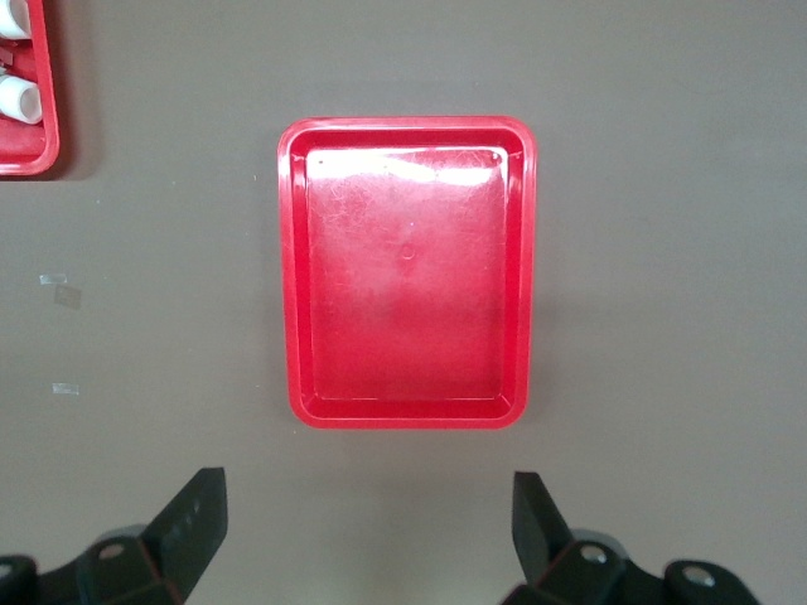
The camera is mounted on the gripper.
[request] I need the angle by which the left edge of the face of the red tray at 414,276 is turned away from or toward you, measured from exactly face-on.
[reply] Away by 1 degree.
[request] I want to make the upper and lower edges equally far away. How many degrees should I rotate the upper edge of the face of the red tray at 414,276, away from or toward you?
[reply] Turn it away from me by 7 degrees.
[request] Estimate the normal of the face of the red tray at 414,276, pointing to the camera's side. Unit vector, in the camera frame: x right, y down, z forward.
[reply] [-0.03, 0.17, -0.99]
